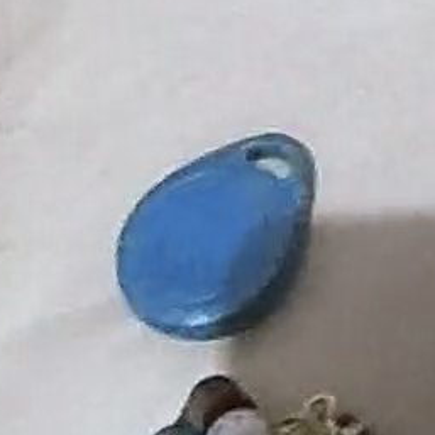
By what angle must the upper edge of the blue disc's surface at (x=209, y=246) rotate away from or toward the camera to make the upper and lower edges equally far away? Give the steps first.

Normal (right, down, forward): [-0.32, -0.45, -0.83]
Result: turn it toward the camera by 27 deg

